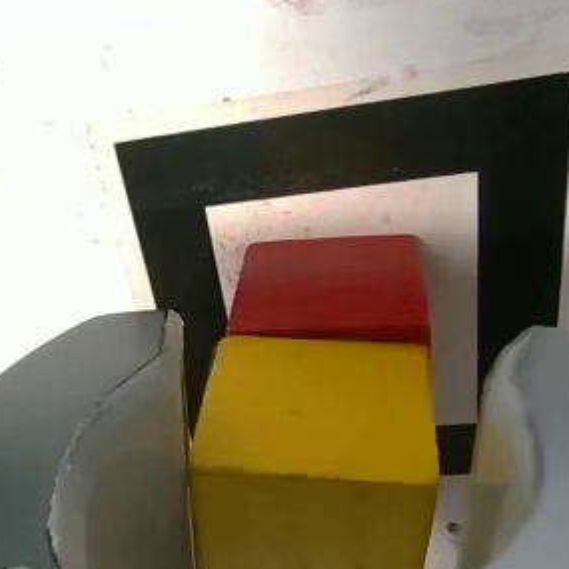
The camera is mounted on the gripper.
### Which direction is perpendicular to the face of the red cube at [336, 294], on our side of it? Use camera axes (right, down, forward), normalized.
[-0.06, -0.87, -0.48]

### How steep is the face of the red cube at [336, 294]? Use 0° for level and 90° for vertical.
90 deg.

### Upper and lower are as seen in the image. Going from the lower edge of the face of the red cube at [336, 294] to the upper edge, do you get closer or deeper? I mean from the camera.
Deeper.

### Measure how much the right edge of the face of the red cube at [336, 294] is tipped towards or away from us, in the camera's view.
2 deg towards.

